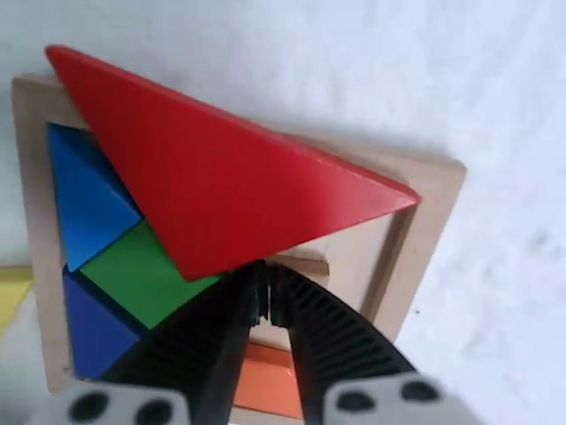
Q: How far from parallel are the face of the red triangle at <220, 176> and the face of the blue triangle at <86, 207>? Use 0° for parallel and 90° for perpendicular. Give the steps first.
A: Normal (right, down, forward): x=-0.18, y=0.46, z=-0.87
Other normal: x=-0.10, y=0.43, z=-0.90
Result: 5°
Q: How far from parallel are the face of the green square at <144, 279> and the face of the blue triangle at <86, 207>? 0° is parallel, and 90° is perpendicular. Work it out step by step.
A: Normal (right, down, forward): x=-0.07, y=0.46, z=-0.88
Other normal: x=-0.10, y=0.43, z=-0.90
Result: 2°
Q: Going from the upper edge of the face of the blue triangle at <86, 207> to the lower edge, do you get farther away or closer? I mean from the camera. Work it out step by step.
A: Normal (right, down, forward): x=-0.10, y=0.43, z=-0.90
Result: farther away
